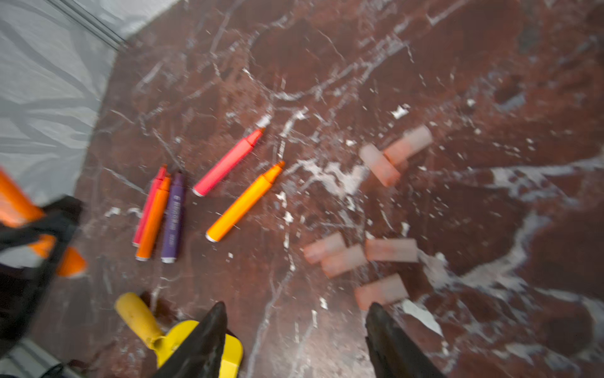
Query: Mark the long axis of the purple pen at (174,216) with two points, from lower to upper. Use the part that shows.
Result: (168,263) and (179,172)
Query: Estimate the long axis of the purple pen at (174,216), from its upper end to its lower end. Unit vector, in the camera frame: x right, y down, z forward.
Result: x=0.07, y=0.94, z=-0.33
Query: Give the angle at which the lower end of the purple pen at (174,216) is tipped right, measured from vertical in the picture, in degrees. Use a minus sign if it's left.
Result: -7
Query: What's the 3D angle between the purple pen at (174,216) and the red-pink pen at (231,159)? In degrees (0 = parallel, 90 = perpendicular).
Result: 62°
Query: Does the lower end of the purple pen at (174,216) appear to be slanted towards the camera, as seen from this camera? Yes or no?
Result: yes
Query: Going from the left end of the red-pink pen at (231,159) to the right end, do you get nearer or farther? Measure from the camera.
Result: nearer
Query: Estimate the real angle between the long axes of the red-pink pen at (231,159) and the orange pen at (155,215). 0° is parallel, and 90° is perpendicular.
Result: 45°
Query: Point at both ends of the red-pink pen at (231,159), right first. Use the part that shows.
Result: (264,127) and (195,194)
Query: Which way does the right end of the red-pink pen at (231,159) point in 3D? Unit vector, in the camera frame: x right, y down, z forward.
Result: x=0.77, y=-0.61, z=-0.17
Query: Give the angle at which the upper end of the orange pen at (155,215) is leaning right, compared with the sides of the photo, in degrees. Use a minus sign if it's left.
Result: 17
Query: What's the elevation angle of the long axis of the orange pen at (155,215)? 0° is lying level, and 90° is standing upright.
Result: 0°
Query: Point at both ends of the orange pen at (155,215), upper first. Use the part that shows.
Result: (168,174) and (142,260)
